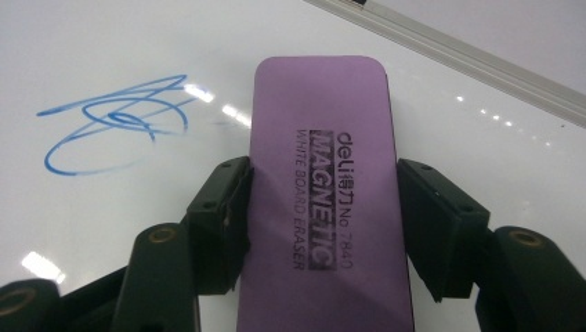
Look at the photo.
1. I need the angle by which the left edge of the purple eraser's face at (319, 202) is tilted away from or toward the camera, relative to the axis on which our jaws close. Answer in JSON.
{"direction": "away", "degrees": 2}
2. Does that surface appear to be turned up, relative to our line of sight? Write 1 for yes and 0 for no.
1
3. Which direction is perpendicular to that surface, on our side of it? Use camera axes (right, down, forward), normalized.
[-0.03, -0.29, -0.96]
